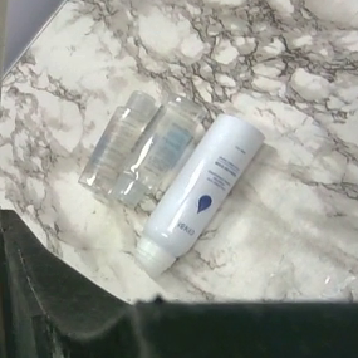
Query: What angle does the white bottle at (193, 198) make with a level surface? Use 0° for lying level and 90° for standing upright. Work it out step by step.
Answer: Ends: upper (244, 121); lower (145, 271)
Axis, lower to upper (right, down, forward): (0.52, -0.85, 0.09)
Up: (-0.42, -0.38, -0.83)
Result: 2°.
